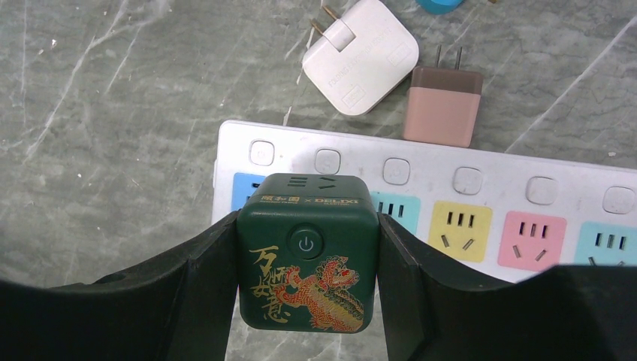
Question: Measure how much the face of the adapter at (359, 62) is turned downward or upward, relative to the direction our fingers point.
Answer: 44 deg upward

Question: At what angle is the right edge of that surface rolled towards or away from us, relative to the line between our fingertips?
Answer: 7 deg towards us

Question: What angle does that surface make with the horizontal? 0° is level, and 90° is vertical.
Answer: 1 deg

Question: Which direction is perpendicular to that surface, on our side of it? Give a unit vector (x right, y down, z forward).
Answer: x=-0.15, y=0.10, z=-0.98

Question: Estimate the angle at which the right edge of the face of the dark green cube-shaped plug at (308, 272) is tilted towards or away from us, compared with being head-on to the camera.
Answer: 7 deg towards us

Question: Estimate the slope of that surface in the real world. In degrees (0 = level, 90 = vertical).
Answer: 5 deg

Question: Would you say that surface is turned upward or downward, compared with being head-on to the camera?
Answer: downward

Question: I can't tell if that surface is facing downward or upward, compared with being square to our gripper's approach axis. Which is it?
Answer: upward

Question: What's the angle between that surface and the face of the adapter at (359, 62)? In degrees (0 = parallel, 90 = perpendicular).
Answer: 6 deg

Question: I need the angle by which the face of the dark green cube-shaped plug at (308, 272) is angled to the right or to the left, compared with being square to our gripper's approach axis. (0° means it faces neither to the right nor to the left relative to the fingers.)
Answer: 5 deg to the left

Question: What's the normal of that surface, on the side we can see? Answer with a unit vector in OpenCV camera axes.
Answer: x=-0.09, y=0.17, z=-0.98

